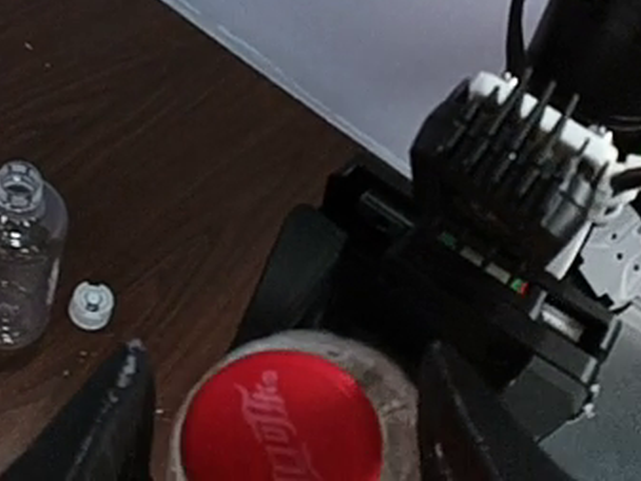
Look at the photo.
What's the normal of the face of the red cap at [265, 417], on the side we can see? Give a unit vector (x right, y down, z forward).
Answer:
(-0.07, -0.24, -0.97)
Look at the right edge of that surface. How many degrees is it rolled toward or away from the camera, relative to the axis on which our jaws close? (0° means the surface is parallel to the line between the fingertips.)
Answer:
Toward the camera by 7°.
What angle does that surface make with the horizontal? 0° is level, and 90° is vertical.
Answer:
37°.
